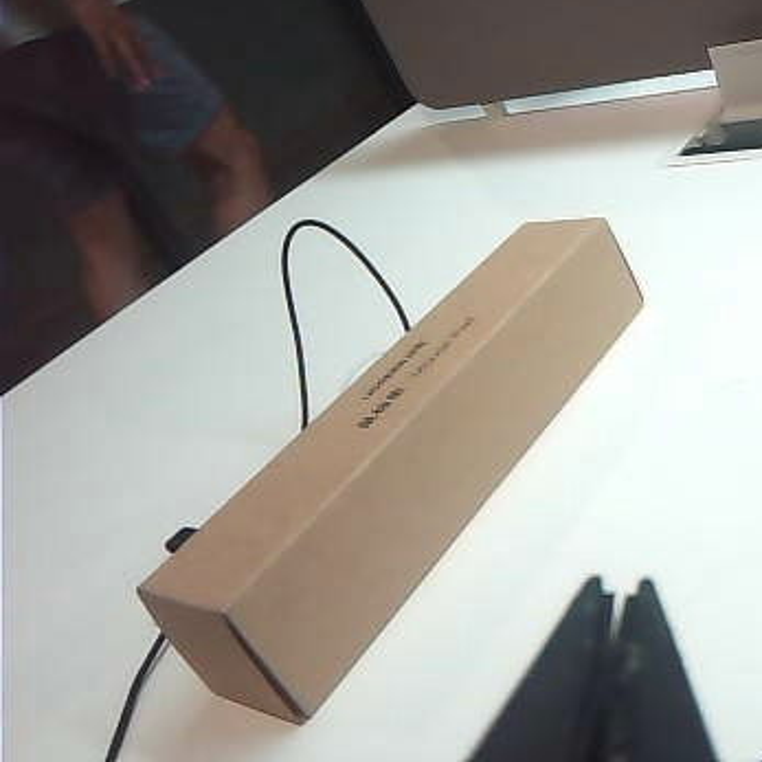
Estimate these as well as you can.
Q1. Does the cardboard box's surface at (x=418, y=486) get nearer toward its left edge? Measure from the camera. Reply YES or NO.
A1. YES

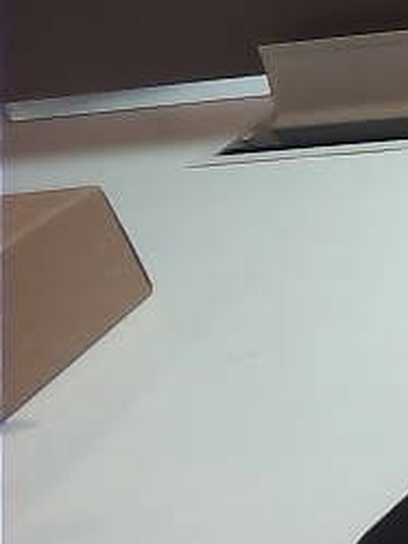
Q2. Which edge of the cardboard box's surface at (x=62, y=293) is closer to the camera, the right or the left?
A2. Left

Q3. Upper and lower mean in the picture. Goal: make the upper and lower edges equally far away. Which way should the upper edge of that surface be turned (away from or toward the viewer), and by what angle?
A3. Turn it 6° toward the viewer

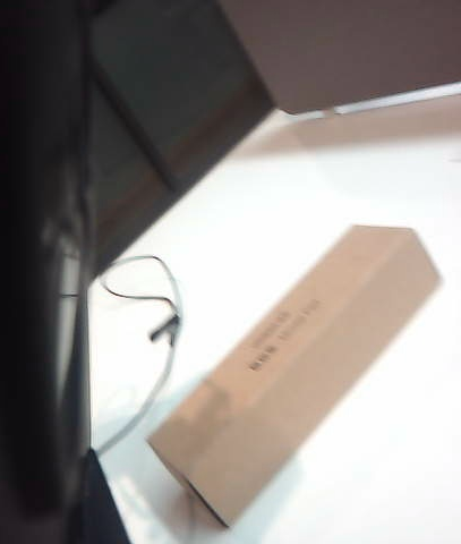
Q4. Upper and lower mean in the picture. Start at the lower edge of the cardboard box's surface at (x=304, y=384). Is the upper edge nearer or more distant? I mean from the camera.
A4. Nearer

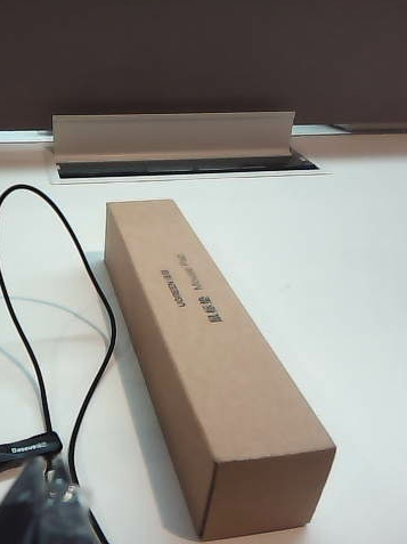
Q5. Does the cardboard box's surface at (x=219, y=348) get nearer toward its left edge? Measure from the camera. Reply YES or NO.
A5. YES

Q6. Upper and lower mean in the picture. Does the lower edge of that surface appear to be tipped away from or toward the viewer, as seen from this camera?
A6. Toward

